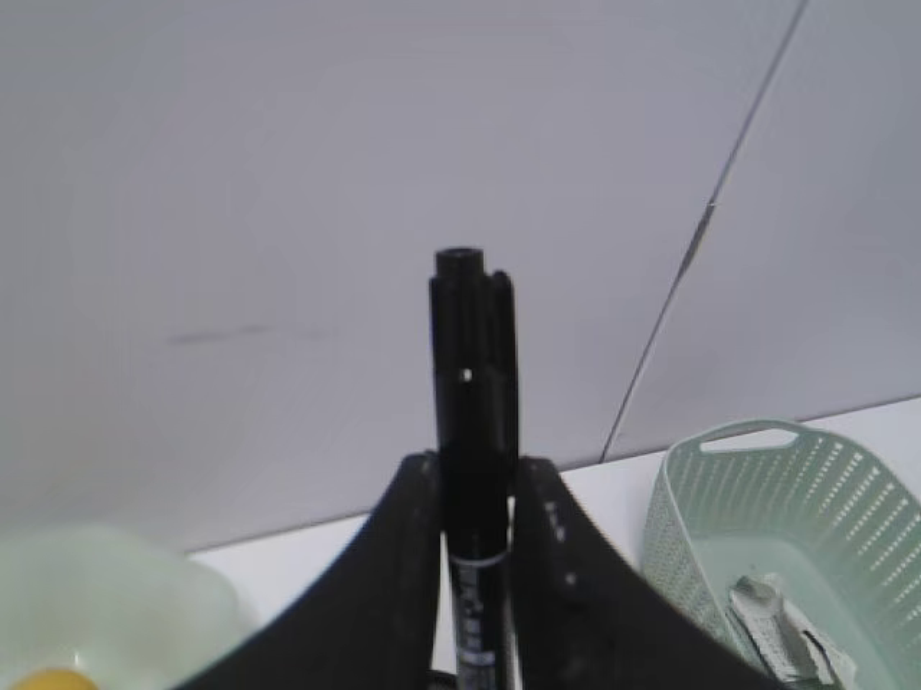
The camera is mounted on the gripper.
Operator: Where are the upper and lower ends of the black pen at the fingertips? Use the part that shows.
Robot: <474, 248> and <479, 689>
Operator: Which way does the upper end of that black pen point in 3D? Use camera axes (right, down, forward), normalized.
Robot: x=-0.01, y=-0.97, z=-0.23
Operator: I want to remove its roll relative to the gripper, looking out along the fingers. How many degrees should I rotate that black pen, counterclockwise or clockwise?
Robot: turn it 1 degree clockwise
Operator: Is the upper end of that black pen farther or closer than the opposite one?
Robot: closer
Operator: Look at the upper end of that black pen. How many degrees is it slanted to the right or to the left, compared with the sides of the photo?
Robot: 1 degree to the left
